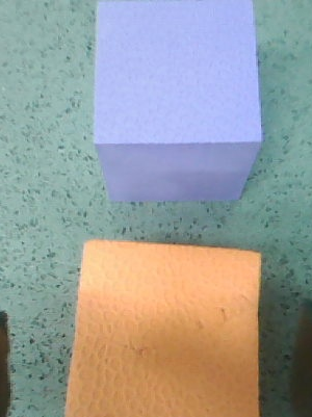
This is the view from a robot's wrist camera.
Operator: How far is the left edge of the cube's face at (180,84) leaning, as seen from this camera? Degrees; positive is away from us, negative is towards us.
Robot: 0
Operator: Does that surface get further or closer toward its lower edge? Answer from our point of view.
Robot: closer
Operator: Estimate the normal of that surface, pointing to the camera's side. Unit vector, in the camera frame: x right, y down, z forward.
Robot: [-0.04, -0.32, -0.95]
